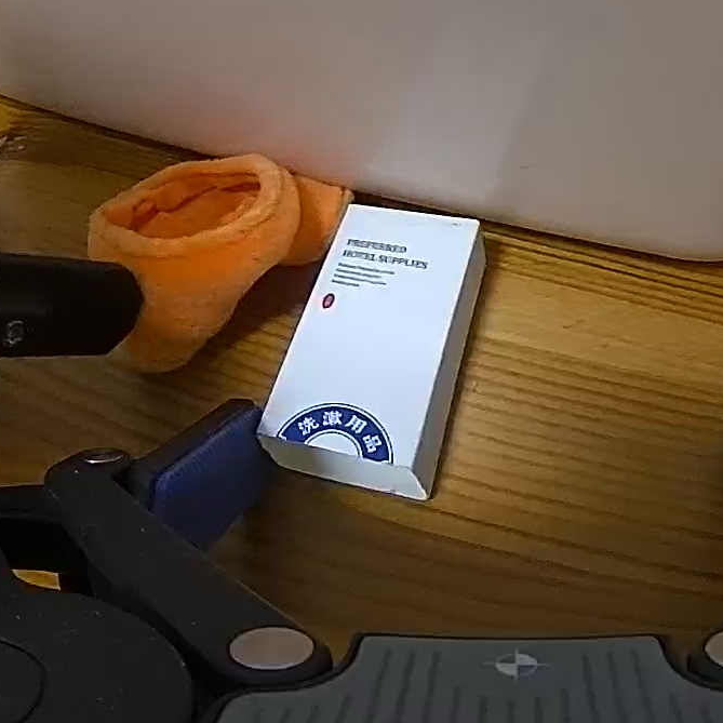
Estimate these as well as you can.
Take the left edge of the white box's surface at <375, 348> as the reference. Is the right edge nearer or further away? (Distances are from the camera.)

Nearer.

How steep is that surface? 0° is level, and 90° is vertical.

3°.

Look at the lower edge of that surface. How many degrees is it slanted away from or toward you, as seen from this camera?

Toward by 30°.

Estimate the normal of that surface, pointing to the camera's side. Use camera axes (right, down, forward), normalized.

[-0.18, -0.48, -0.86]

